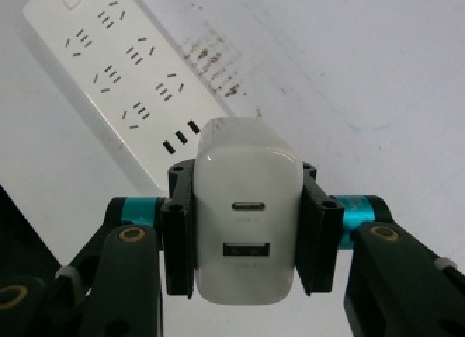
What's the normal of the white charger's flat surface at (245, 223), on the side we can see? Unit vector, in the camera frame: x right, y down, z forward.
[0.07, 0.28, -0.96]

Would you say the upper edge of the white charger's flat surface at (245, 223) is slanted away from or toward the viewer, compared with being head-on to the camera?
Toward the viewer

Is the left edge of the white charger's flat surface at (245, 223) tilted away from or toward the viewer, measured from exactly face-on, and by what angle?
Toward the viewer by 7°

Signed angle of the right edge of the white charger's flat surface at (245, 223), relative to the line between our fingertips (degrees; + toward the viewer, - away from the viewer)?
1

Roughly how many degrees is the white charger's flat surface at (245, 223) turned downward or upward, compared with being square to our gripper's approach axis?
Upward by 1°

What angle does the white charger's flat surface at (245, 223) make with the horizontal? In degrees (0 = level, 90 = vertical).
17°

